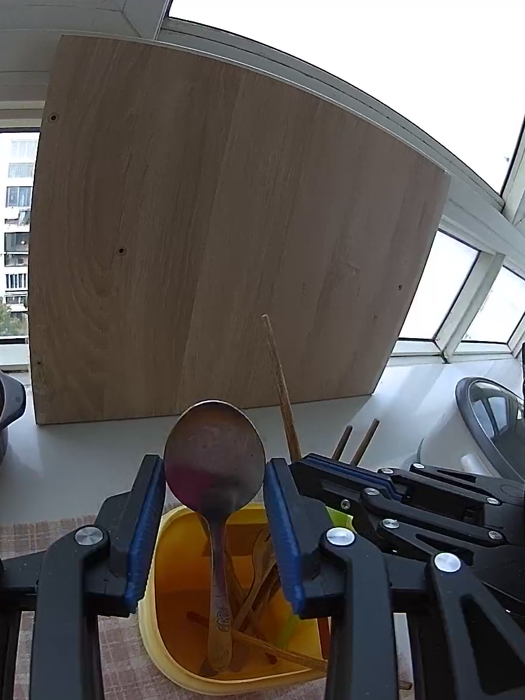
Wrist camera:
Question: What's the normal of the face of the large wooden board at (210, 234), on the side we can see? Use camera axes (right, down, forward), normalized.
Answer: [0.48, 0.49, -0.73]

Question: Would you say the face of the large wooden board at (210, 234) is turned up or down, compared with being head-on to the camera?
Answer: Down.

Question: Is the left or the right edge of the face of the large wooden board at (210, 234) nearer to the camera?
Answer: Left.

